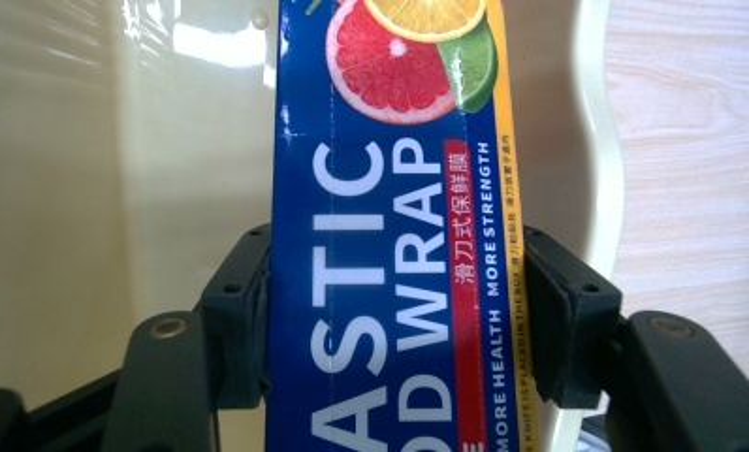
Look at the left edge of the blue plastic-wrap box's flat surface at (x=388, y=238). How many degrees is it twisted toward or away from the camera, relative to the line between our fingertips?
3 degrees toward the camera
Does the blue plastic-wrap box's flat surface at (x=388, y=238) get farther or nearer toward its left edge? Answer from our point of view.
Nearer
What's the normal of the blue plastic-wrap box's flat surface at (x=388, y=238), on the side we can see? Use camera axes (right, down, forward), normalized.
(0.11, -0.11, -0.99)
